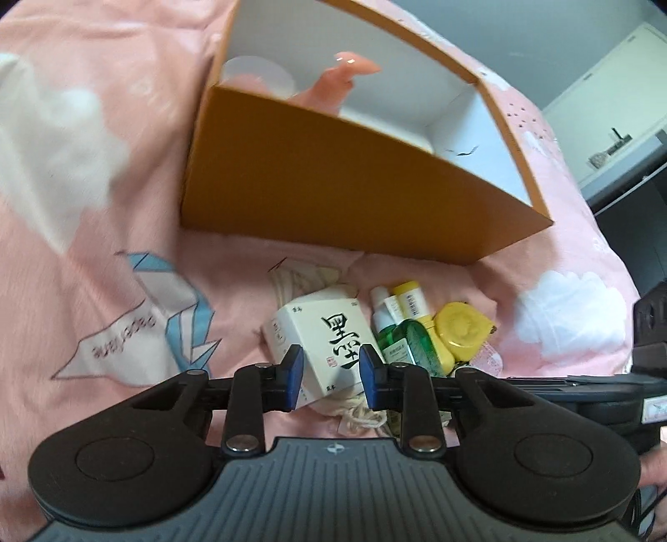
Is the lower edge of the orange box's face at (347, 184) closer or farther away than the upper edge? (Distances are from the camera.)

Farther away.

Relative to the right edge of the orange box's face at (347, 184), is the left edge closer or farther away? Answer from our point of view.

Closer.

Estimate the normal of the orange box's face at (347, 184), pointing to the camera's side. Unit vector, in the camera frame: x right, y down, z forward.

x=0.10, y=0.93, z=-0.35

